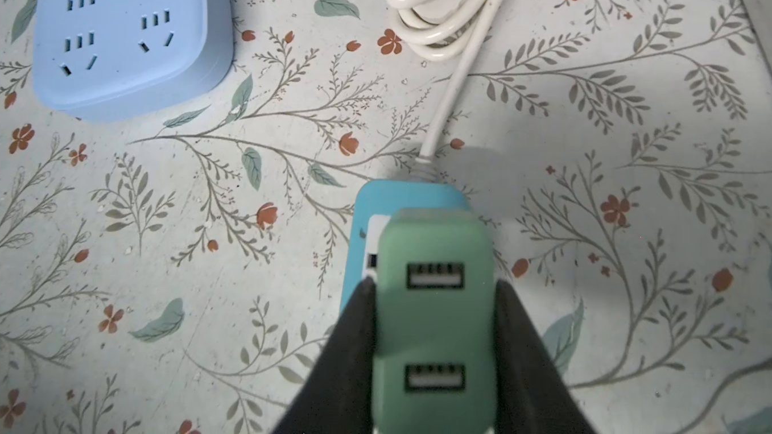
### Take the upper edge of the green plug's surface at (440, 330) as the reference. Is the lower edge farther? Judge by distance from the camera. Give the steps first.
Normal (right, down, forward): x=-0.12, y=0.07, z=-0.99
Result: yes

